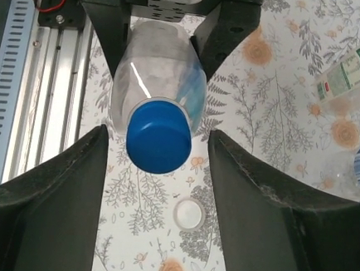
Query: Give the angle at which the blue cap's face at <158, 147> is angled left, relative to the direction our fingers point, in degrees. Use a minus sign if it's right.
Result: -2
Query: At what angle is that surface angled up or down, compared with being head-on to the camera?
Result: Down by 30 degrees
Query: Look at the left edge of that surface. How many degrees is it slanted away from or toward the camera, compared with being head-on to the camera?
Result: Toward by 1 degree
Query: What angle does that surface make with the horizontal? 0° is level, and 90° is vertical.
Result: 39 degrees
